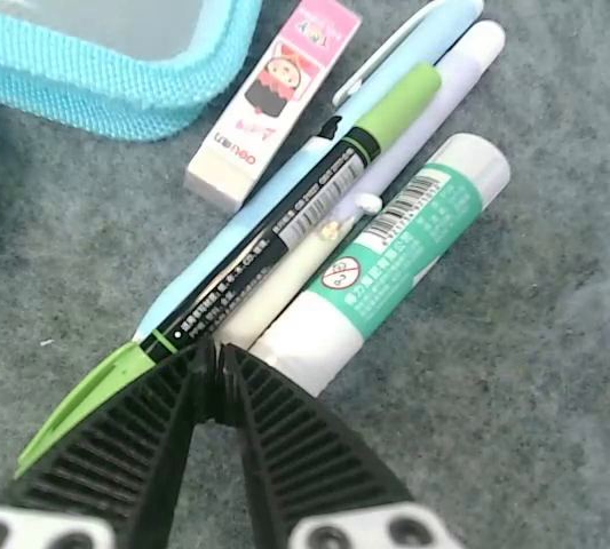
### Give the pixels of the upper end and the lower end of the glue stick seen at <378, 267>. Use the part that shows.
<490, 142> and <277, 379>

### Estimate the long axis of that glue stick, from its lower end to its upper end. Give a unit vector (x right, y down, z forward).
x=0.66, y=-0.72, z=0.23

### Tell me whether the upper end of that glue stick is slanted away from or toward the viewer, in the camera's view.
Away from the viewer

